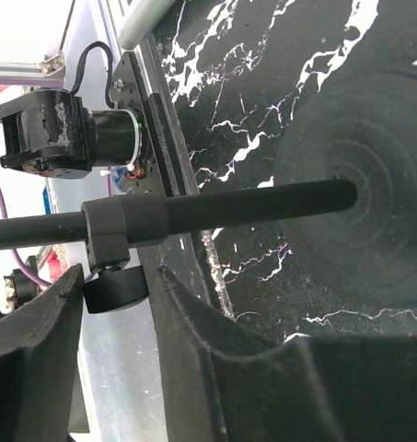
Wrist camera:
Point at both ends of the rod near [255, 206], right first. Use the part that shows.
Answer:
[356, 192] and [167, 218]
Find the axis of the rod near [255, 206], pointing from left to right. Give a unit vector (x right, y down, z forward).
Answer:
x=0.85, y=-0.13, z=0.52
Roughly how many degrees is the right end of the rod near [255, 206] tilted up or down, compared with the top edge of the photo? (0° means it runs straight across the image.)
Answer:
8° up
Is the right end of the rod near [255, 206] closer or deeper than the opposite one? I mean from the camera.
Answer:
Deeper
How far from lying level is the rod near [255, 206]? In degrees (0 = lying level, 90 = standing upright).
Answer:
85°
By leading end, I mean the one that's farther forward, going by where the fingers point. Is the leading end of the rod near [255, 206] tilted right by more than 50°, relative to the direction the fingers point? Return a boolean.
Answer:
True
